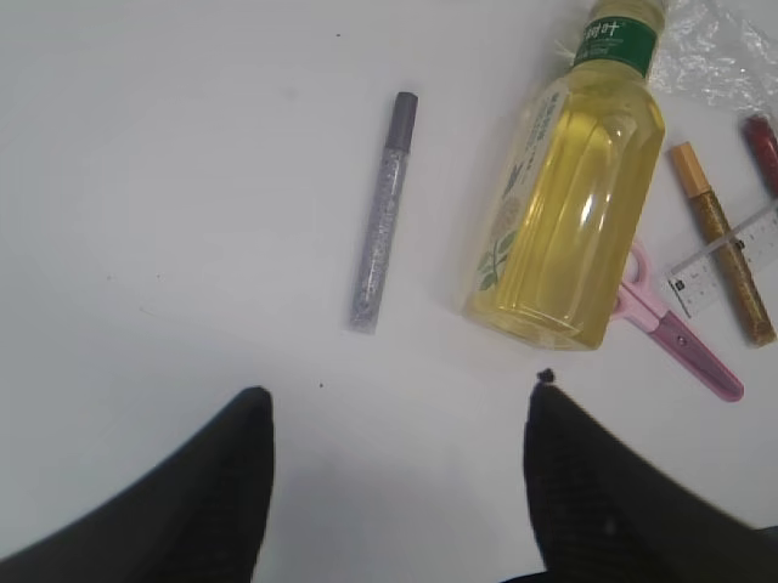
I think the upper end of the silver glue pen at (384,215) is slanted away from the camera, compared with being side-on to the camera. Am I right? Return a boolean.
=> true
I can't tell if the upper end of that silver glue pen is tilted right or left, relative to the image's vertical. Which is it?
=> right
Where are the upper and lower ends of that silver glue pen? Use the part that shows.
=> (408,93) and (360,332)
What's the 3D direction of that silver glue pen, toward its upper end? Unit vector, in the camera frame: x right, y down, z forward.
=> (0.19, -0.97, 0.14)
